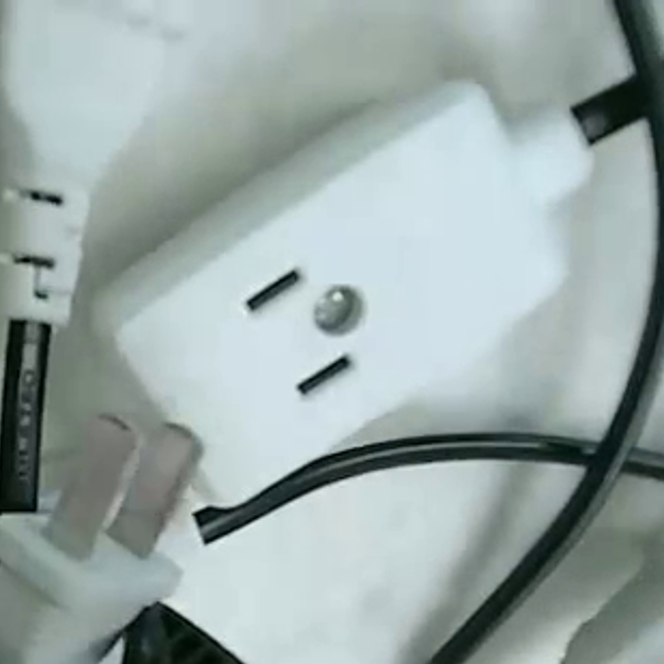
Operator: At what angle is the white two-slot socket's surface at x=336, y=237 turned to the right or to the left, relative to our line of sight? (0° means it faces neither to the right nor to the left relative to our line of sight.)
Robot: 17° right
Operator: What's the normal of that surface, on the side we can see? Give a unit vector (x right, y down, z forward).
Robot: x=0.29, y=0.17, z=-0.94
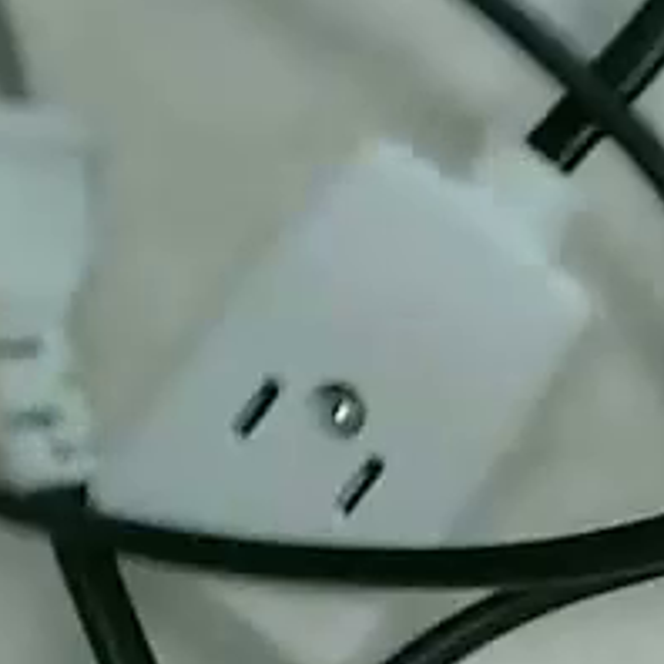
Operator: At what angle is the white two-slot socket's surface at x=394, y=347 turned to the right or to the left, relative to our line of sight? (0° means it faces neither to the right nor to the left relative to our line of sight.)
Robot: 15° left
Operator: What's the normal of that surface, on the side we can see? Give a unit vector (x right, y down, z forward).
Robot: x=-0.29, y=-0.11, z=-0.95
